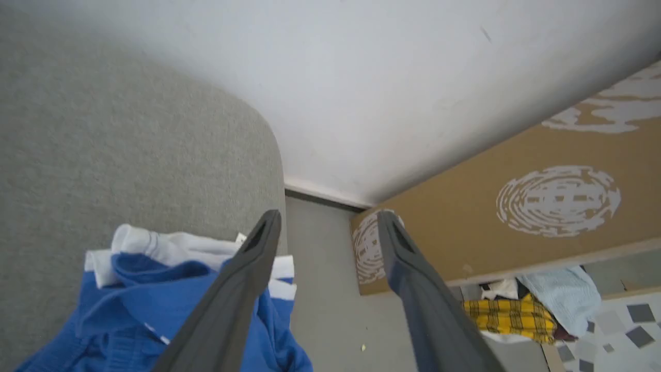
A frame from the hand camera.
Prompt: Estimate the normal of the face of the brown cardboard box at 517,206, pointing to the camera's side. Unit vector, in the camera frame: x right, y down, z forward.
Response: [-0.76, -0.22, -0.61]

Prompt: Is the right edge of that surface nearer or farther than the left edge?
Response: Nearer

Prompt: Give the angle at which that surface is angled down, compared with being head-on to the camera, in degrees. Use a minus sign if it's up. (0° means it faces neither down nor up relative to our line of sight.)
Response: -10

